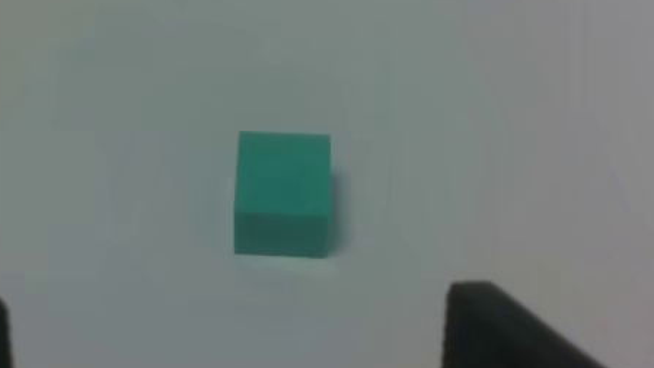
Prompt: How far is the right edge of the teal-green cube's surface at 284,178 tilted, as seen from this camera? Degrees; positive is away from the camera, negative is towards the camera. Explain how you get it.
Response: Normal (right, down, forward): (0.12, -0.54, -0.83)
Result: 5

